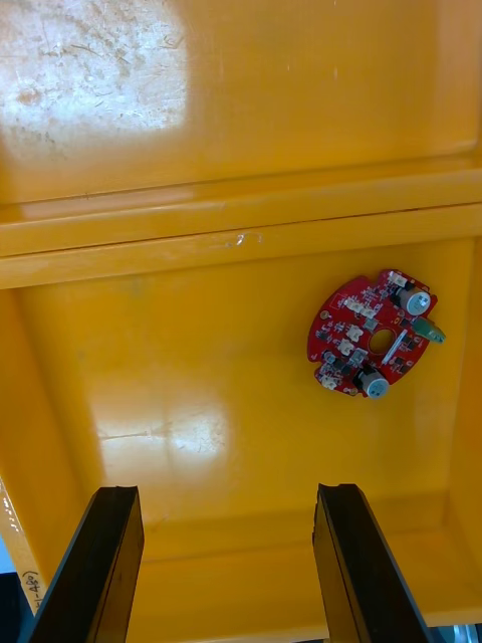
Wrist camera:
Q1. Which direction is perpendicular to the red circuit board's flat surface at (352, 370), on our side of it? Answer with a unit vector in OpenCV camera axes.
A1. x=0.22, y=0.42, z=-0.88

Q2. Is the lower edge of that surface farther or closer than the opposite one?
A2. Farther.

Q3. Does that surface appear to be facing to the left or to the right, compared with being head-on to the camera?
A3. To the right.

